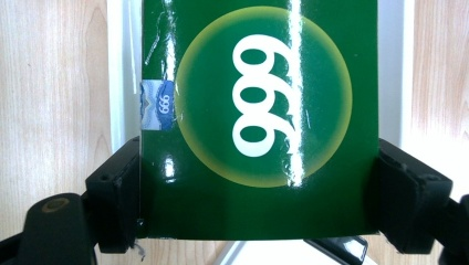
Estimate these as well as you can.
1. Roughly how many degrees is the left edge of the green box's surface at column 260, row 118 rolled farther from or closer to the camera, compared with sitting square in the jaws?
closer by 1°
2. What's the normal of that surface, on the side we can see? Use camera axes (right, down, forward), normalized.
x=0.03, y=0.04, z=-1.00
